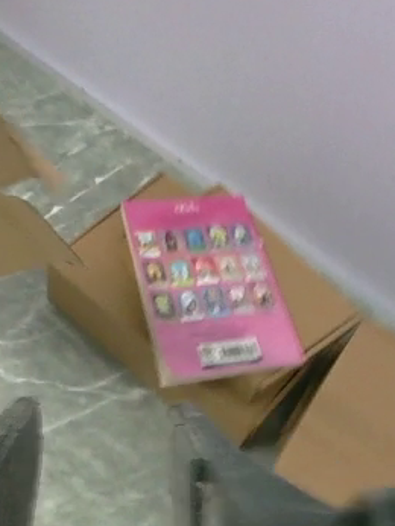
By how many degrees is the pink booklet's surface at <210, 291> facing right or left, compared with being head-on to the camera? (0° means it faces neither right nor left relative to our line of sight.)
right by 15 deg

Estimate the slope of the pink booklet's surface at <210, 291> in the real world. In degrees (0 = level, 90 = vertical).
1 deg

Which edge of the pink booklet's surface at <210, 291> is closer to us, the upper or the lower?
the lower edge

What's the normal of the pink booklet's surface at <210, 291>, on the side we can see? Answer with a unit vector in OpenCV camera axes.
x=0.19, y=-0.61, z=-0.77

